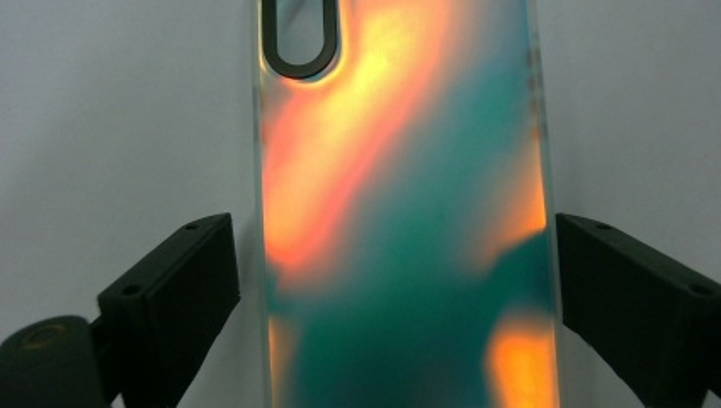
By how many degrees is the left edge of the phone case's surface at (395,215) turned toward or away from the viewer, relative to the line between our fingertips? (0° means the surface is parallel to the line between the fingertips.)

Away by 2°.

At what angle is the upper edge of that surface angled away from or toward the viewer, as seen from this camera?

Away by 2°.

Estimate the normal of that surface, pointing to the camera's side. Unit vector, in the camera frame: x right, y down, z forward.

x=-0.03, y=-0.07, z=-1.00

